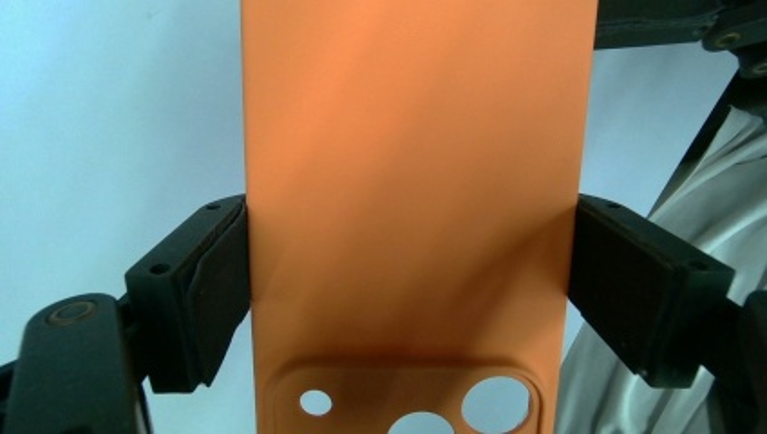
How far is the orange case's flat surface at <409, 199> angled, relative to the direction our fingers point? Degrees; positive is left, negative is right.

-1

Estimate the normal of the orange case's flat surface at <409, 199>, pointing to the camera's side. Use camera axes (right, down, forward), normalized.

(0.02, 0.15, -0.99)

